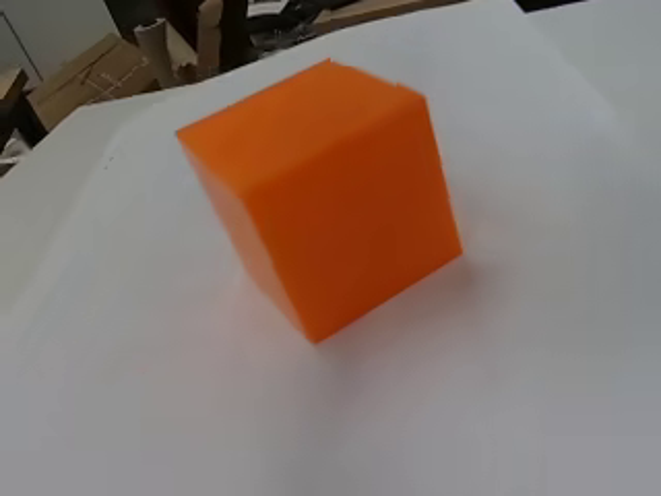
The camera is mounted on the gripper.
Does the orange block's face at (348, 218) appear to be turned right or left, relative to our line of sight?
right
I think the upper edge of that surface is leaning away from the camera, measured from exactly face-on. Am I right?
no
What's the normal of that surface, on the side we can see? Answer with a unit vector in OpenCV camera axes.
x=0.44, y=0.46, z=-0.77
